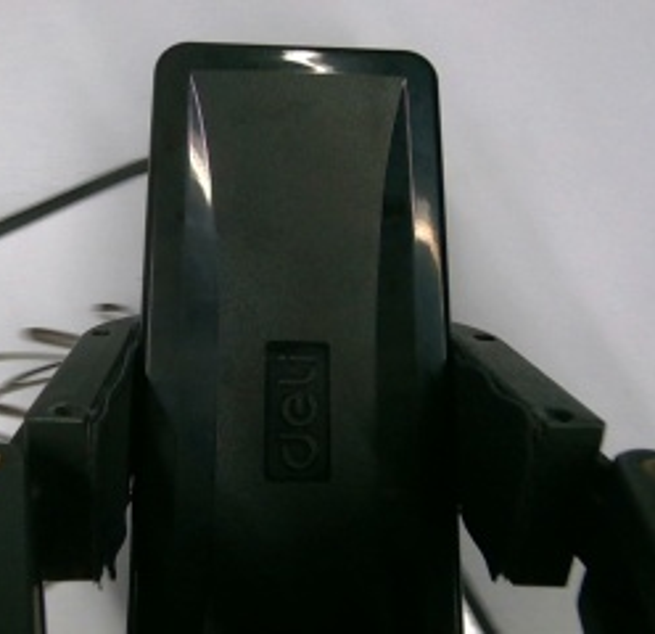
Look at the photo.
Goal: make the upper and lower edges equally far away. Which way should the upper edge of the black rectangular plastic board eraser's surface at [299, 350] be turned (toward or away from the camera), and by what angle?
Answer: Turn it 5 deg toward the camera
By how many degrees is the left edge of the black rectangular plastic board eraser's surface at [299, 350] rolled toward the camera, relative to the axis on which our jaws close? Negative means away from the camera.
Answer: 1
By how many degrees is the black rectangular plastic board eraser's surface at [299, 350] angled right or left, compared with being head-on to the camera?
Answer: 8 deg right
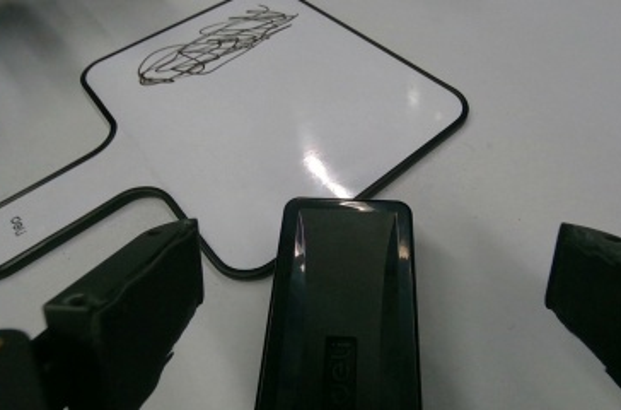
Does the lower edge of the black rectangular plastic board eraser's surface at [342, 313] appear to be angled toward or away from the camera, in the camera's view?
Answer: Toward the camera
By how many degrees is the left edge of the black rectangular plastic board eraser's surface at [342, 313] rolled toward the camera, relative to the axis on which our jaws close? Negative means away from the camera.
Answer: -4
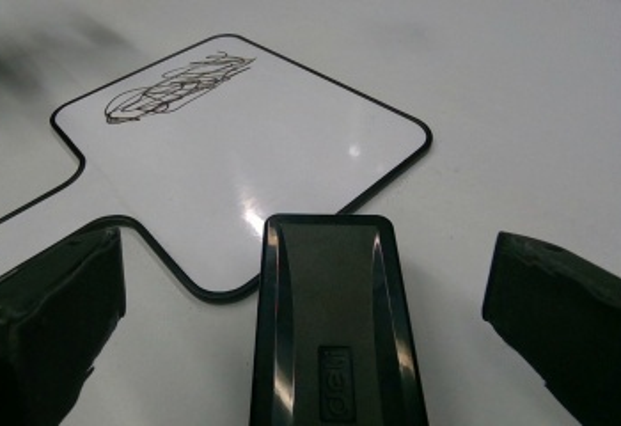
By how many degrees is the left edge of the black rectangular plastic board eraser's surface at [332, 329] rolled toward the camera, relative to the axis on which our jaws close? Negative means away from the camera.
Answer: -5
